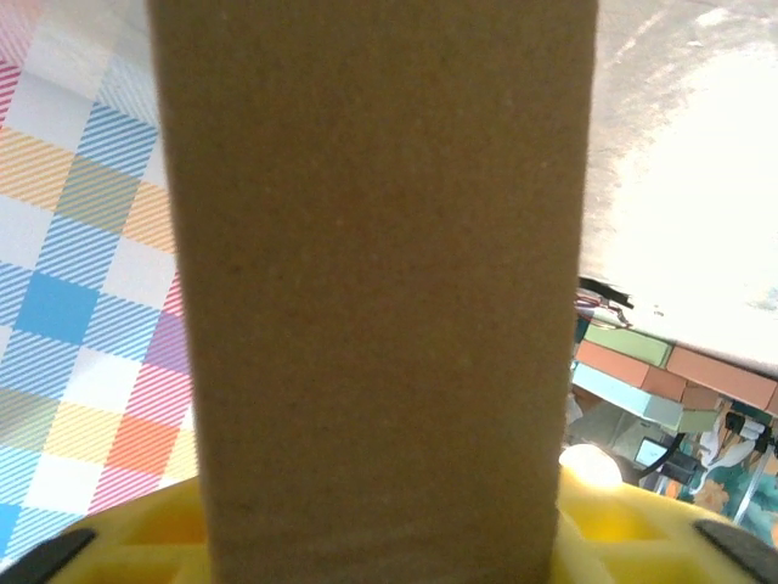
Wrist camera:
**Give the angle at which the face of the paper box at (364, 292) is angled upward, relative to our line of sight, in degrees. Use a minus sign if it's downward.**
-11

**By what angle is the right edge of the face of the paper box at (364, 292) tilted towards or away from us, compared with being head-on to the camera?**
3° away

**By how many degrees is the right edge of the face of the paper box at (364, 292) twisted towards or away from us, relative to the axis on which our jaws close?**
6° away

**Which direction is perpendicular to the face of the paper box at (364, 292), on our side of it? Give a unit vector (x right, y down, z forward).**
[0.11, 0.19, -0.98]

